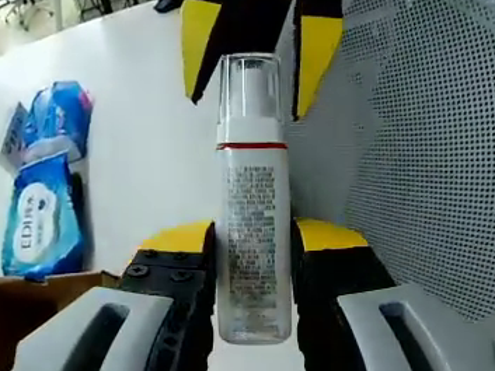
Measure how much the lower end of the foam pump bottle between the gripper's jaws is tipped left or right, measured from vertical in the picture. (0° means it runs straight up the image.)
0 degrees

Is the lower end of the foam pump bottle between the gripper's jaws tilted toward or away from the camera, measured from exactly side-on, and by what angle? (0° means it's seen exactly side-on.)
toward by 1 degree

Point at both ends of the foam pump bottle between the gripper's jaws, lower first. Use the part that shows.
(253, 344) and (252, 53)

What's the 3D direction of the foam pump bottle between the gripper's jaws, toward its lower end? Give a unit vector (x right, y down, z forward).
(0.00, 1.00, -0.07)

